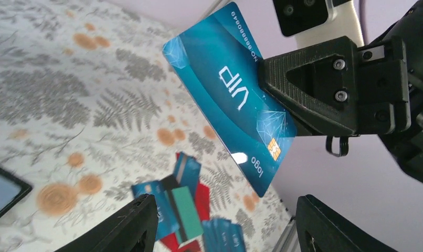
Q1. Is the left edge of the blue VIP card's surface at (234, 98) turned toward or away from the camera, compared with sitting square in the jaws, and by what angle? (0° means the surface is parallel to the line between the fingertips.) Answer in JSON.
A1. {"direction": "toward", "degrees": 45}

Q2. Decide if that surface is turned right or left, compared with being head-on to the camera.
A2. Right

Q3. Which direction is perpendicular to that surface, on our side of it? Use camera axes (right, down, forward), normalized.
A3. x=0.65, y=-0.06, z=-0.76

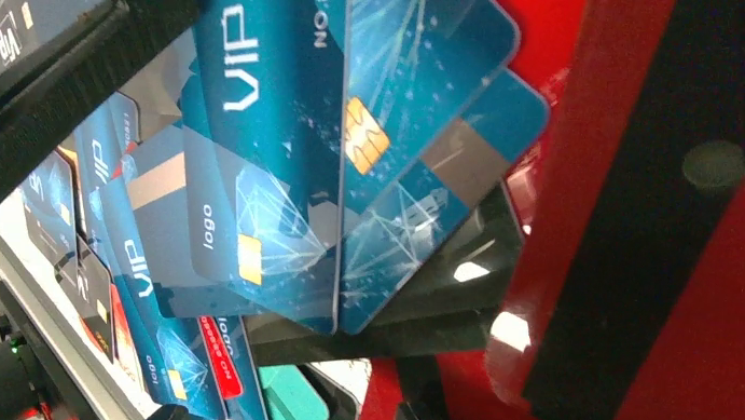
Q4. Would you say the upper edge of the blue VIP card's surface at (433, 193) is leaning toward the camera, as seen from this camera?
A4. Yes

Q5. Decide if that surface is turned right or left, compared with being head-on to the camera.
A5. Left

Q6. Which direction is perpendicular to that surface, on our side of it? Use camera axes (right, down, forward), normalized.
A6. x=-0.58, y=0.20, z=-0.79

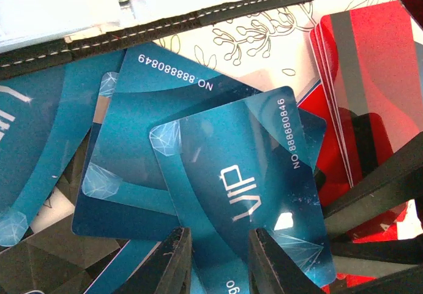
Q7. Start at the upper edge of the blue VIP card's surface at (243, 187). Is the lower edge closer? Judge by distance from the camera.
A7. No

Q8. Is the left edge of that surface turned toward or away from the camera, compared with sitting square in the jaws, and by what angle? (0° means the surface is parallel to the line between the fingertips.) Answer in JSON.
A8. {"direction": "toward", "degrees": 12}

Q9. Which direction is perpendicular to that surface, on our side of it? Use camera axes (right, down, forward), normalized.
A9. x=0.18, y=0.12, z=-0.98

